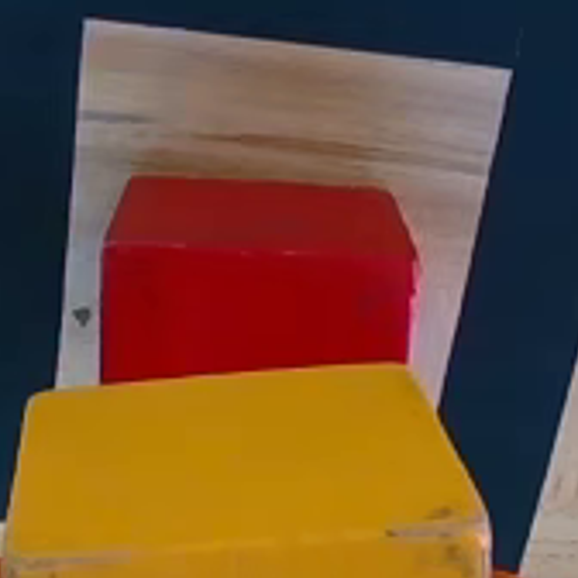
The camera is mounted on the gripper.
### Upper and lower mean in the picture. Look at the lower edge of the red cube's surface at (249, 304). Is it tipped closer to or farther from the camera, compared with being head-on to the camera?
farther

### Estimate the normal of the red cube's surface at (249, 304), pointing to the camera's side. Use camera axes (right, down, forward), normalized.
[0.01, 0.28, -0.96]

